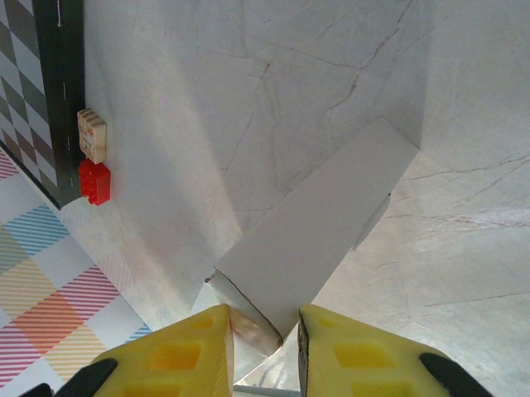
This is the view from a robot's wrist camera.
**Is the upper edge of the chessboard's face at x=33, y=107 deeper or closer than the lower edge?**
Closer

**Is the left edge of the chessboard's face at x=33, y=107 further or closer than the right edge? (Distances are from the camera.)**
Further

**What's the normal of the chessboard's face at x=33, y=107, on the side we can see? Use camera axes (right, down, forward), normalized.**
x=-0.57, y=0.50, z=-0.66

